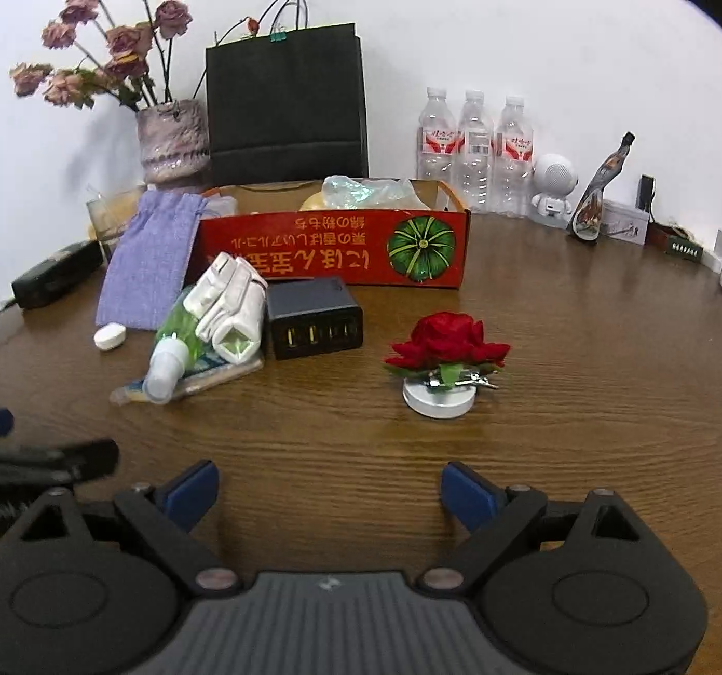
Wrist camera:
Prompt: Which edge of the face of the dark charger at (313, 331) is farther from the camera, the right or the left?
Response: right

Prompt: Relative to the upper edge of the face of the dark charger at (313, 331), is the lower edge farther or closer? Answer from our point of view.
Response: farther

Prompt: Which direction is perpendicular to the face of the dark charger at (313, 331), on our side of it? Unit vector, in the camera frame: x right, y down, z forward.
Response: x=0.25, y=0.44, z=-0.86

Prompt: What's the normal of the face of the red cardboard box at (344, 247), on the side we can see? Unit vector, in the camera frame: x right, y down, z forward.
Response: x=-0.08, y=0.54, z=-0.84

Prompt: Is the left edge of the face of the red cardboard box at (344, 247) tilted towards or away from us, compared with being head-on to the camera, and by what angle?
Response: away by 7 deg

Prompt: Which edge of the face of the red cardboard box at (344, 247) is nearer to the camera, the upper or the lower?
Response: upper

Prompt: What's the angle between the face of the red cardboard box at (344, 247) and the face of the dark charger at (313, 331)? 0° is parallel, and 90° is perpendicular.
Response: 20 deg

